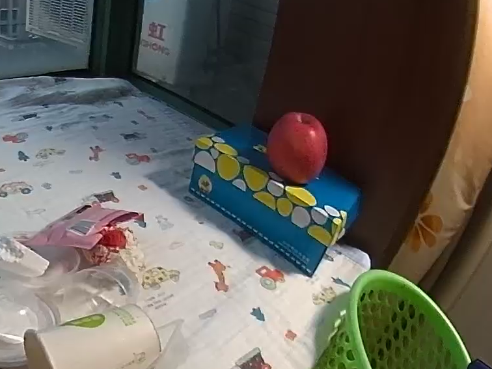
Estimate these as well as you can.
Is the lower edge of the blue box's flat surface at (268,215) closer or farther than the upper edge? Farther
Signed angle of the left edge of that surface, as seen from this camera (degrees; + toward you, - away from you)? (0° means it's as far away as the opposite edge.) -30
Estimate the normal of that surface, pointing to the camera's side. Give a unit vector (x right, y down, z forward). x=-0.49, y=0.34, z=-0.80
